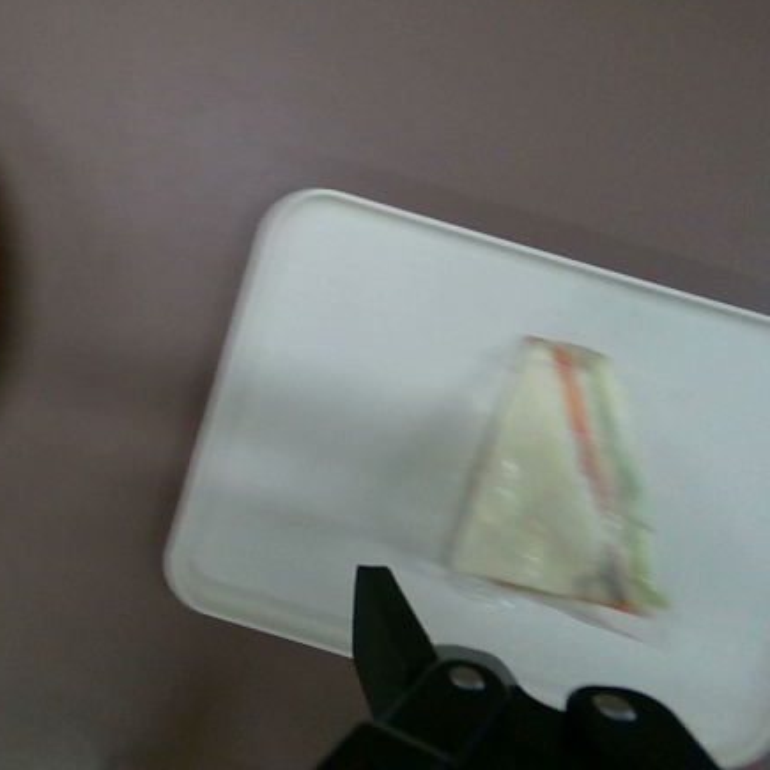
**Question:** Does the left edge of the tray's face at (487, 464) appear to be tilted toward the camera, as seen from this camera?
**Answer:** Yes.

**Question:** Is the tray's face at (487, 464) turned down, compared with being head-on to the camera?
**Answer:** Yes.

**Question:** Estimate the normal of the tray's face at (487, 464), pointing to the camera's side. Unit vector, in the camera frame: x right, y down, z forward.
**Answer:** [0.17, 0.18, -0.97]

